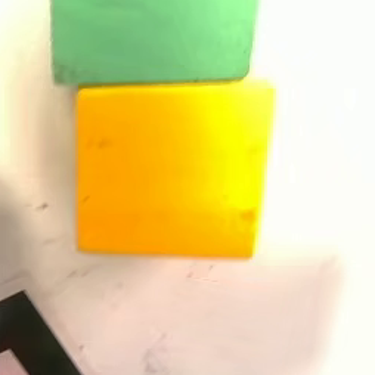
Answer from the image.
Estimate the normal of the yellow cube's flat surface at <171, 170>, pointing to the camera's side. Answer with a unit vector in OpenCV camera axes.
[0.05, 0.30, -0.95]
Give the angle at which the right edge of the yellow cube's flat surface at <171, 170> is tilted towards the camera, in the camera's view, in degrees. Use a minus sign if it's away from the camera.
-2
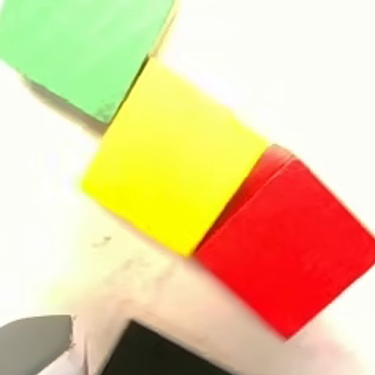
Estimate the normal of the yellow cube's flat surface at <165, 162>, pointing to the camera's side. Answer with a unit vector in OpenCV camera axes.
[-0.01, 0.15, -0.99]
